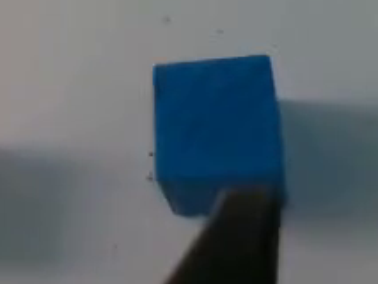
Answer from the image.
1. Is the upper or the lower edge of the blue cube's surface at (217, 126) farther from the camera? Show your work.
Normal (right, down, forward): (-0.15, -0.36, -0.92)
Result: The upper edge.
